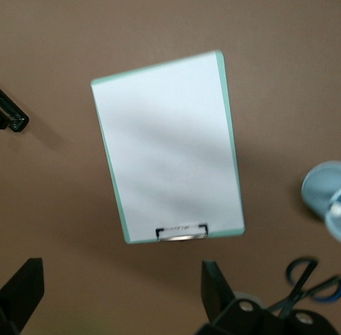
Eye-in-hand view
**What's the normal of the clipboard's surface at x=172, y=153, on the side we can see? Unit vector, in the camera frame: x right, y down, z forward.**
(-0.10, 0.22, -0.97)

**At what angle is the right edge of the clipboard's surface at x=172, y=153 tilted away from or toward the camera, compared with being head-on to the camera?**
5 degrees toward

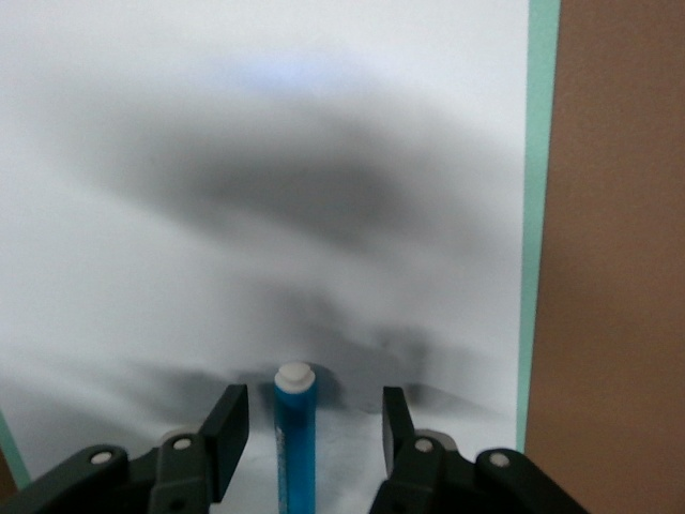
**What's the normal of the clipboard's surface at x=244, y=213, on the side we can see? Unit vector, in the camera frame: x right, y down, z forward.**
(0.02, 0.31, -0.95)

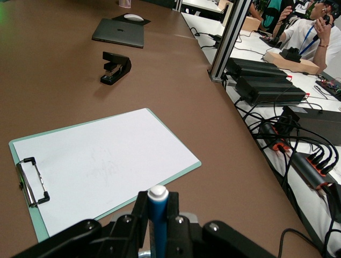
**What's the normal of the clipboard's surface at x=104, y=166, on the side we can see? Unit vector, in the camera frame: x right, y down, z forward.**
(0.22, -0.76, -0.62)

